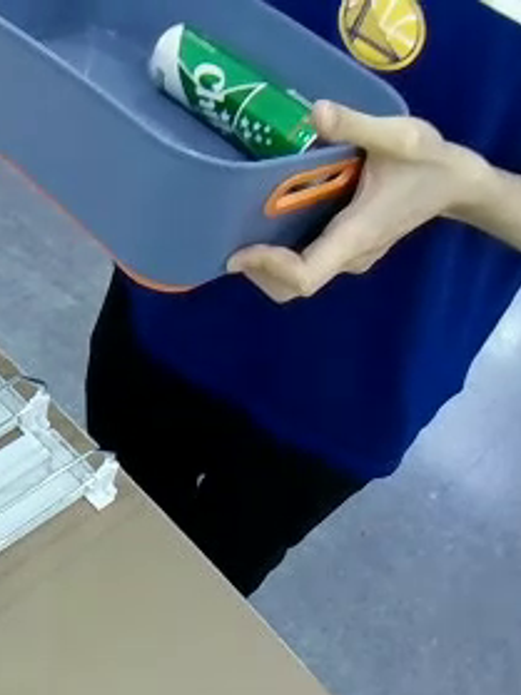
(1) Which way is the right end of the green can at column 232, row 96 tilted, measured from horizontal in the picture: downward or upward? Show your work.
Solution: Ends: right column 308, row 149; left column 155, row 46
Result: down
